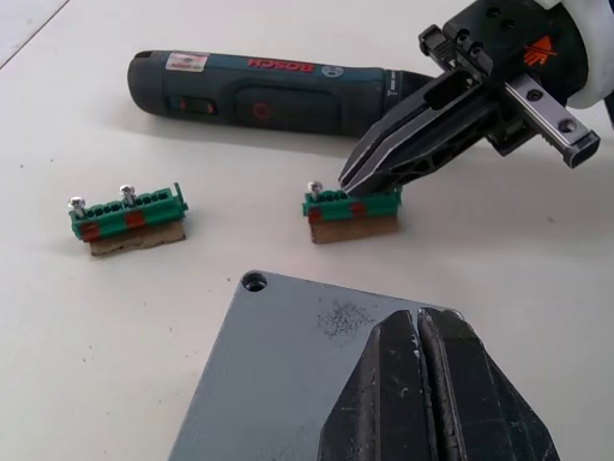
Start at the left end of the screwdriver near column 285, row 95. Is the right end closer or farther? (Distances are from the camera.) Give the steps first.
Ends: right column 425, row 111; left column 128, row 80
Axis, left to right (right, down, forward): [0.99, 0.08, -0.08]
Result: closer
